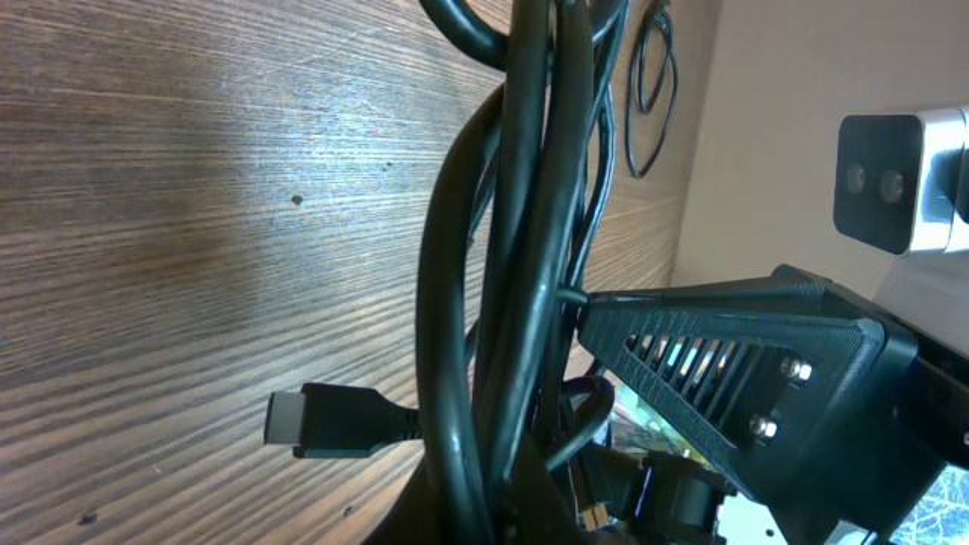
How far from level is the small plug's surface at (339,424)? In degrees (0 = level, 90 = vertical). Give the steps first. Normal (right, down, forward): (0.53, -0.09, -0.85)
Up: (0.84, 0.20, -0.50)
Result: 32 degrees.
